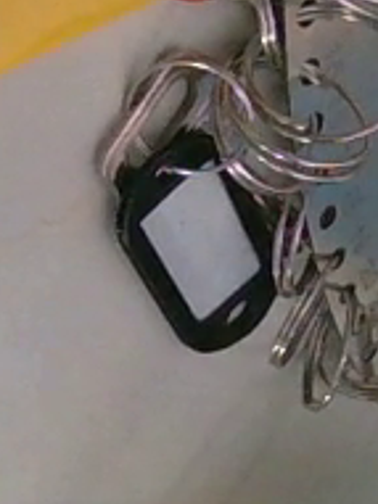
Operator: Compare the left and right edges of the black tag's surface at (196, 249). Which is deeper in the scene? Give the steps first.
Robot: Normal (right, down, forward): x=0.61, y=0.49, z=-0.63
Result: Right.
